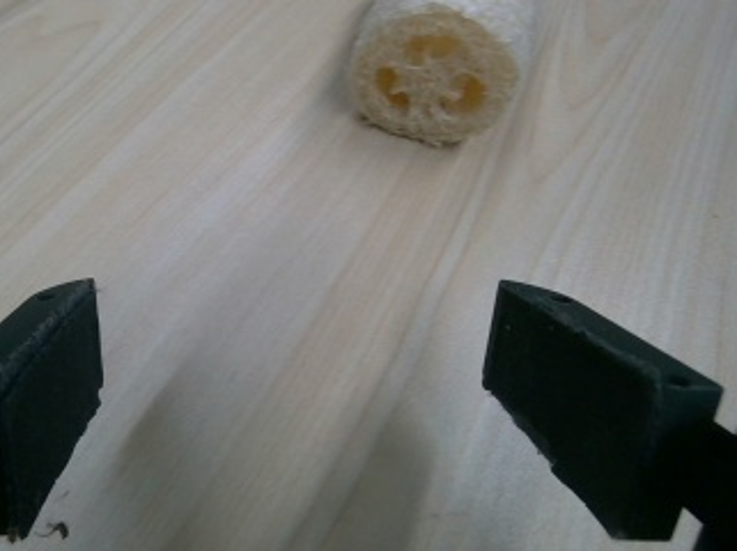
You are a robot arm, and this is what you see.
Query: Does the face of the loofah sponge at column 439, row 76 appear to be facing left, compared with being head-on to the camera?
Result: yes
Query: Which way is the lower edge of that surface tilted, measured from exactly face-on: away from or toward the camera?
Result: away from the camera
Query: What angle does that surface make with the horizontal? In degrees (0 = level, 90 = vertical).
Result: 86 degrees
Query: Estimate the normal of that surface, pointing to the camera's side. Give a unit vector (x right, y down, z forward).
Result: [-0.25, 0.85, -0.47]
